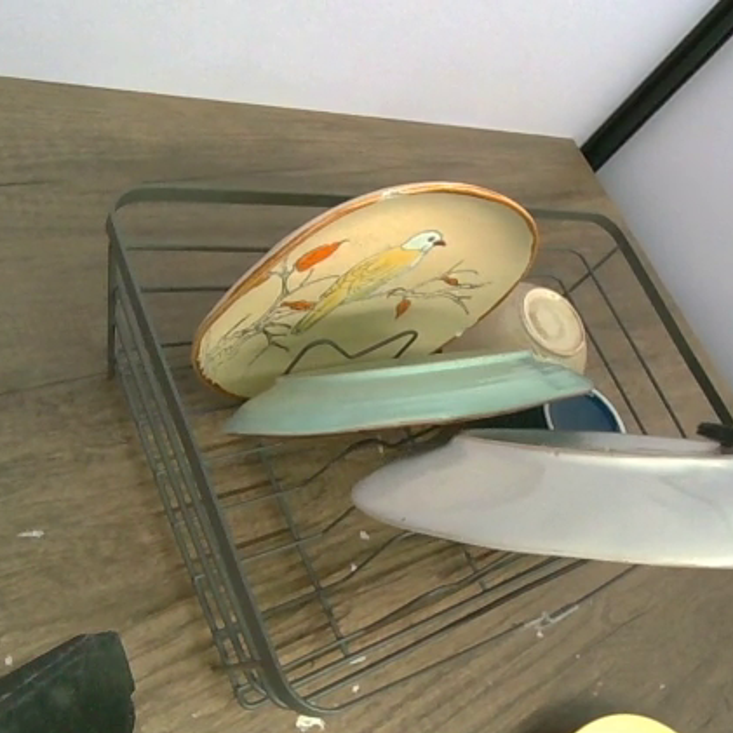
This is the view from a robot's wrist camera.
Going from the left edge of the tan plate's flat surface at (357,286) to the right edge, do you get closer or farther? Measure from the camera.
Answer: Farther.
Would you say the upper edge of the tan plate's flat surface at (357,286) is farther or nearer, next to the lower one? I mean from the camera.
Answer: Nearer.
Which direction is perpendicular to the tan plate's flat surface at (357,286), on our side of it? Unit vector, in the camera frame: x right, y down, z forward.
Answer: x=0.36, y=0.85, z=-0.38
